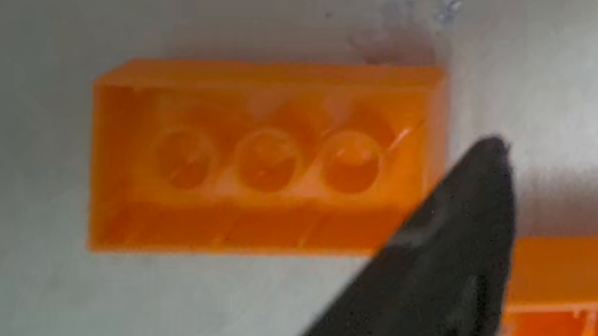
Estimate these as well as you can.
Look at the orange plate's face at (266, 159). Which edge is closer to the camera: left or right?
Right
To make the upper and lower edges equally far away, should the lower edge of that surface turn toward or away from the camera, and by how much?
Turn it toward the camera by 30°
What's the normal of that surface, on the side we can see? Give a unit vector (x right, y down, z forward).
[-0.40, 0.47, -0.79]
